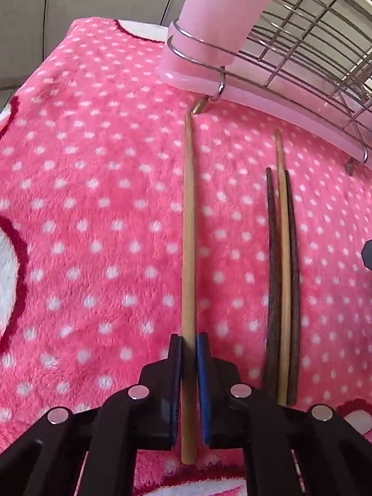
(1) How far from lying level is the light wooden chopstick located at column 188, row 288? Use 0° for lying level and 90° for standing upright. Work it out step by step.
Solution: Ends: upper column 189, row 111; lower column 189, row 464
Axis, lower to upper (right, down, forward): [0.01, -0.88, 0.48]
Up: [0.30, -0.37, -0.88]
Result: 6 deg
